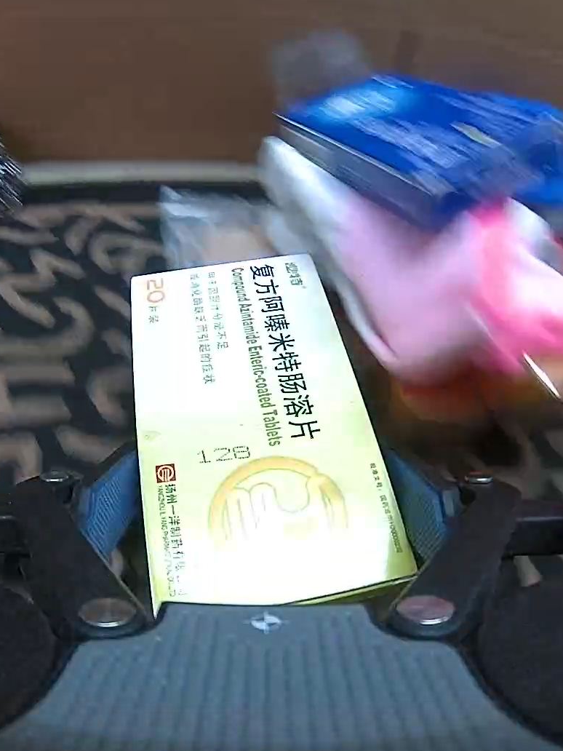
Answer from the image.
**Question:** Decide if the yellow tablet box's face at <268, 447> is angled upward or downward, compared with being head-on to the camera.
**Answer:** Up.

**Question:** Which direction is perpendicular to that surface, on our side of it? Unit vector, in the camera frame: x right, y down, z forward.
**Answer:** [-0.05, -0.56, -0.83]

